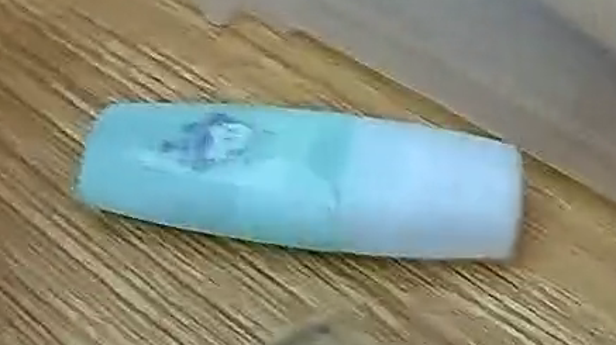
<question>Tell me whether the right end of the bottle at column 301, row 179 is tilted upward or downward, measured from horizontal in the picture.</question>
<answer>Down.</answer>
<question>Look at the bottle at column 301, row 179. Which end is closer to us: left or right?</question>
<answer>Right.</answer>
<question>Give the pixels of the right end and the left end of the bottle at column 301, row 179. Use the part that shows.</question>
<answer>column 521, row 210 and column 81, row 149</answer>
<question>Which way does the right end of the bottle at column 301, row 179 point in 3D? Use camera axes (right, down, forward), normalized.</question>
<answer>(0.97, 0.14, -0.18)</answer>
